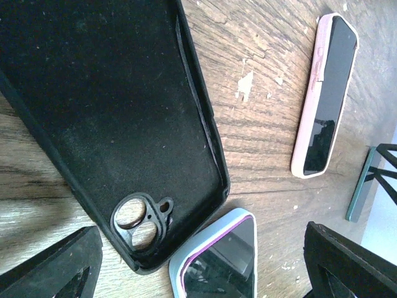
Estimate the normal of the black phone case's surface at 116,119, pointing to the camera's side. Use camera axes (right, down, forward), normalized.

x=0.67, y=0.20, z=-0.71

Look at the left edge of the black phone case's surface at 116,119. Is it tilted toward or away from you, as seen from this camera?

toward

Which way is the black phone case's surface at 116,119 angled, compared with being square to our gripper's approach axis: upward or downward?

up

